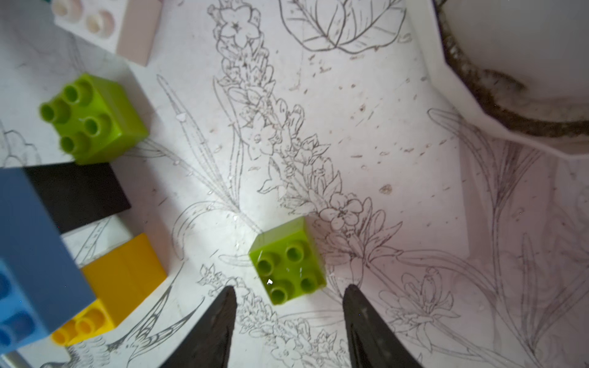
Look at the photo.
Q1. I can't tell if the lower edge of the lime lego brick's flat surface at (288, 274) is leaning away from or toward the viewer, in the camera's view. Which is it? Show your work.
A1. Normal (right, down, forward): (-0.07, 0.17, -0.98)
Result: away from the viewer

